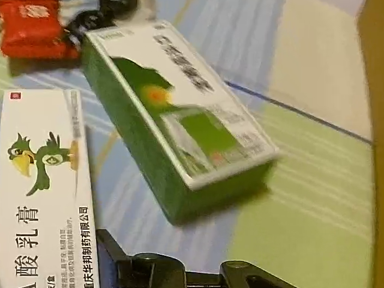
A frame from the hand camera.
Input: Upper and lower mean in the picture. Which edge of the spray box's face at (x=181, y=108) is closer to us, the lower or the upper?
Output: Lower.
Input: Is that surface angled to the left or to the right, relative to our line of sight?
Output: Right.
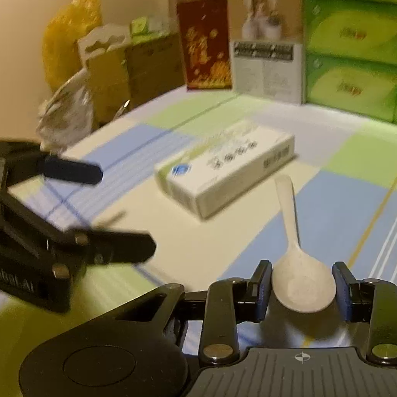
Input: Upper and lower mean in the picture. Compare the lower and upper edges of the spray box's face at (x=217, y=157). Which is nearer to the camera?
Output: Lower.
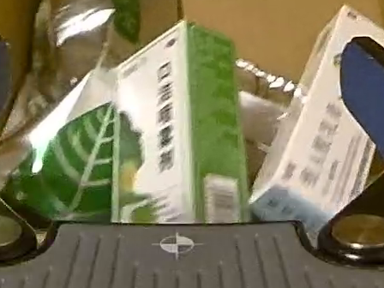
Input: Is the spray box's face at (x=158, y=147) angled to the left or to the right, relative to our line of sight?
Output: Left.
